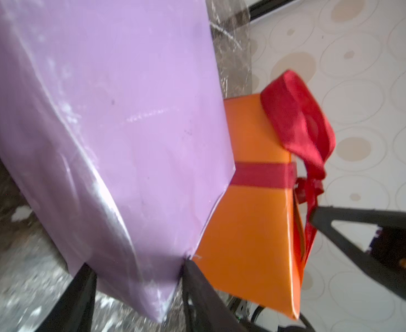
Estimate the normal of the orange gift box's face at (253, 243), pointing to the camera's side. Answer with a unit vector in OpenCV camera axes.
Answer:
[-0.23, 0.07, -0.97]
